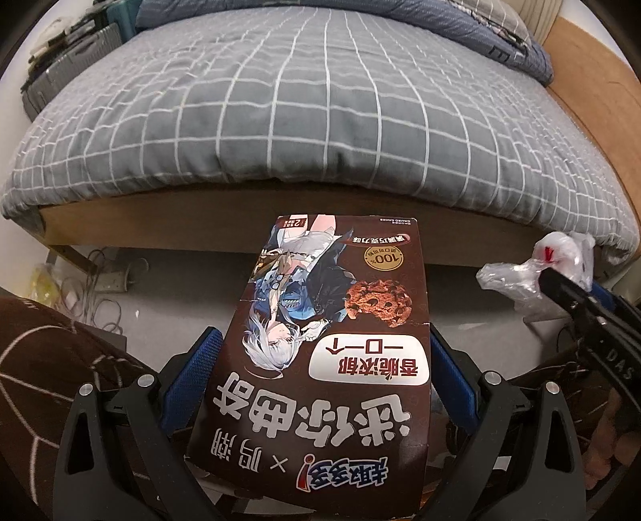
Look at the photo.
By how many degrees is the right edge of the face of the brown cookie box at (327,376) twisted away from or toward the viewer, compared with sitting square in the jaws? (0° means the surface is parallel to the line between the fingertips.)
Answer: Toward by 9 degrees.
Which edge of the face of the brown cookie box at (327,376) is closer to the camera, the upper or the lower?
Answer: Lower.
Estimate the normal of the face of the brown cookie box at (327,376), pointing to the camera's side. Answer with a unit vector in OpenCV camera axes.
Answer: [-0.14, -0.68, -0.72]
